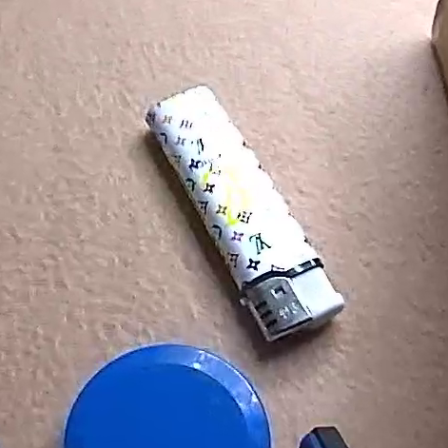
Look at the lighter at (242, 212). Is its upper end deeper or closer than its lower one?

deeper

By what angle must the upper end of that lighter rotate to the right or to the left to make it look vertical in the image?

turn it 32° right

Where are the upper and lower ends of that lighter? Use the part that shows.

(168, 95) and (313, 331)

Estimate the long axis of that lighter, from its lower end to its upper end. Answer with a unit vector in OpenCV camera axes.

(-0.46, -0.78, 0.42)

